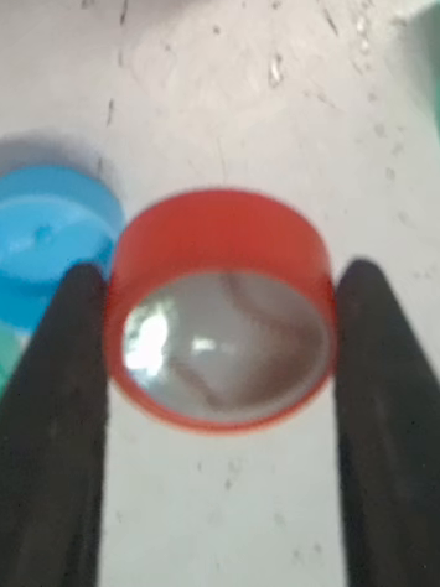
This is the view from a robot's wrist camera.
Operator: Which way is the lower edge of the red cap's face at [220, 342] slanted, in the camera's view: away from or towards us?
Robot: away
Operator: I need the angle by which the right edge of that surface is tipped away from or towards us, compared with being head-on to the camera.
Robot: away by 2 degrees
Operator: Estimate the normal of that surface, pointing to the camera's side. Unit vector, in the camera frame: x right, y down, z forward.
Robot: [0.03, 0.67, -0.74]
